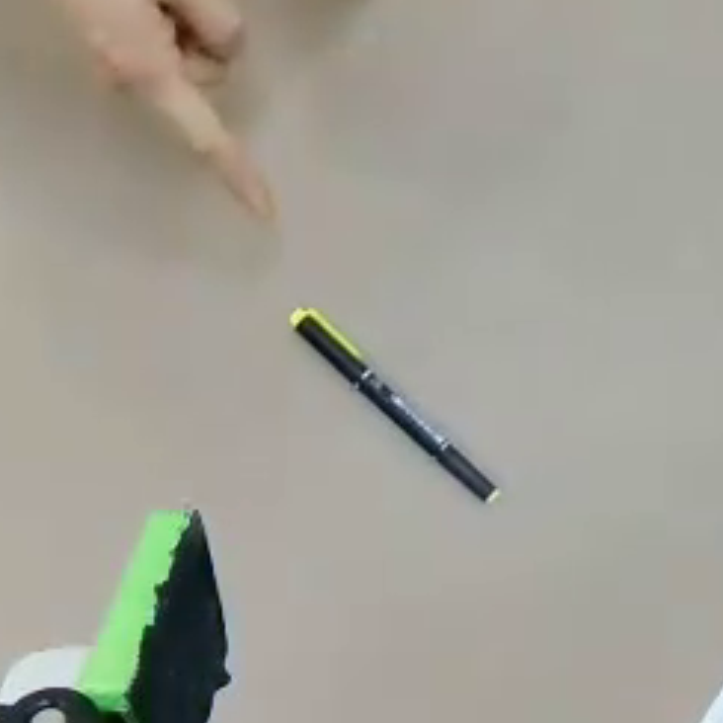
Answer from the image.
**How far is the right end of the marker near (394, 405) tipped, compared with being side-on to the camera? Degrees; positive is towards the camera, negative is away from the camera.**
7

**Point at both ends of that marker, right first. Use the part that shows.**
(493, 498) and (296, 311)

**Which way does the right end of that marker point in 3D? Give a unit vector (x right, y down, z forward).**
[0.71, 0.68, -0.16]

